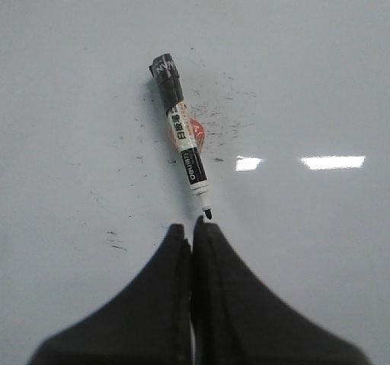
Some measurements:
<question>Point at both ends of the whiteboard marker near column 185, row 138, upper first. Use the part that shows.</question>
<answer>column 160, row 55 and column 209, row 219</answer>
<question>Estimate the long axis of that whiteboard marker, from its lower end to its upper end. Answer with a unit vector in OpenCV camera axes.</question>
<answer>x=-0.29, y=-0.96, z=0.00</answer>
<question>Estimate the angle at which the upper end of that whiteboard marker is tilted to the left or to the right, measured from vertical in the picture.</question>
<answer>to the left by 17°</answer>
